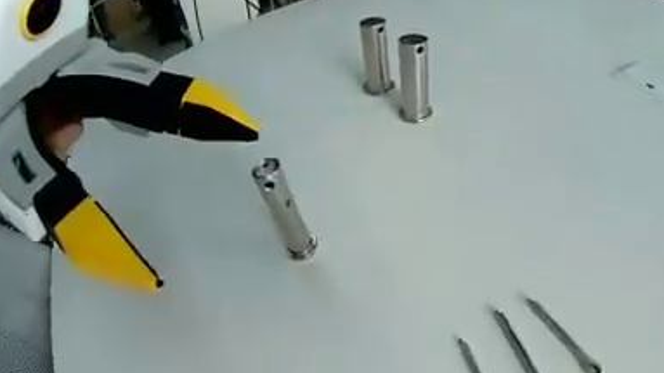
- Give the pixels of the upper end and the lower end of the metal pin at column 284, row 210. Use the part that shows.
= column 261, row 162 and column 308, row 258
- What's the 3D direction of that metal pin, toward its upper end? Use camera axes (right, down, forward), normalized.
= (-0.21, -0.67, -0.72)
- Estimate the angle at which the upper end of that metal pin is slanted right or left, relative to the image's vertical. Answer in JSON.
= {"direction": "left", "degrees": 26}
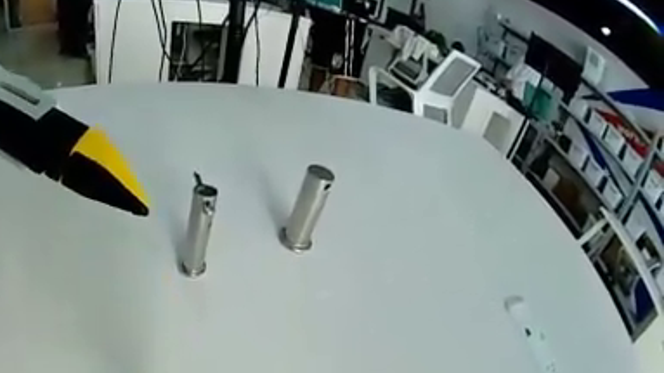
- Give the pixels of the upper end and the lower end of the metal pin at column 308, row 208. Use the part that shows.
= column 322, row 166 and column 291, row 249
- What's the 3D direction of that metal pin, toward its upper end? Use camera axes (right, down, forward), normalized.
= (0.35, -0.81, -0.46)
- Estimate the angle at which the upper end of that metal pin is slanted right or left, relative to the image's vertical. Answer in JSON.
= {"direction": "right", "degrees": 21}
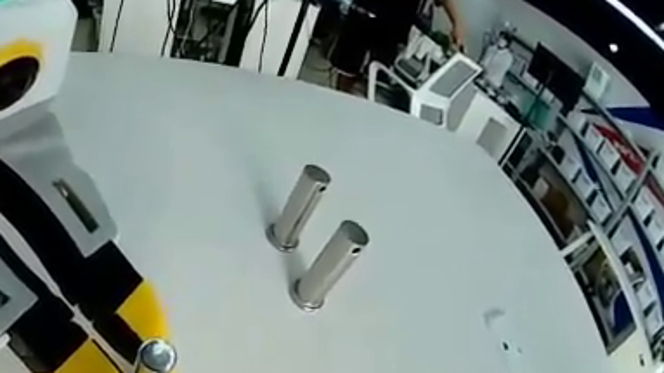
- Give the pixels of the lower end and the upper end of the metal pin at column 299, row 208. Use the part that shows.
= column 276, row 247 and column 321, row 168
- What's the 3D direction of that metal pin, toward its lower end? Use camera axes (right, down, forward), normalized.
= (-0.47, 0.75, 0.47)
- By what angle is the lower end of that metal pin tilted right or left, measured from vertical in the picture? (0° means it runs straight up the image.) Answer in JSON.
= {"direction": "left", "degrees": 30}
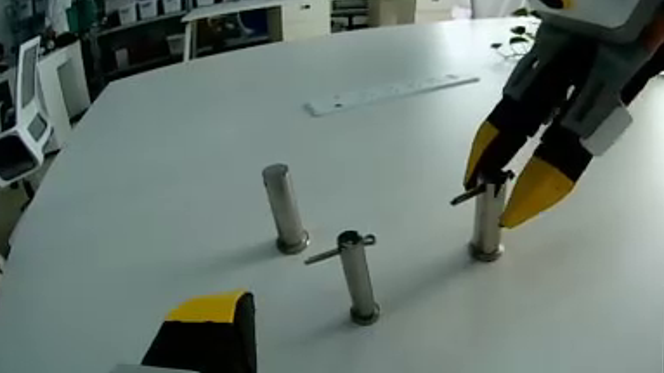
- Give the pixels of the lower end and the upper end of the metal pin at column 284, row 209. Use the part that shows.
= column 297, row 252 and column 273, row 164
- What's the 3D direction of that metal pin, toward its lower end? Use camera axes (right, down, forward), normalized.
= (0.14, 0.84, 0.53)
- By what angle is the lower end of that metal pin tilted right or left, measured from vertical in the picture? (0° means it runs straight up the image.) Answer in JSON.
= {"direction": "right", "degrees": 15}
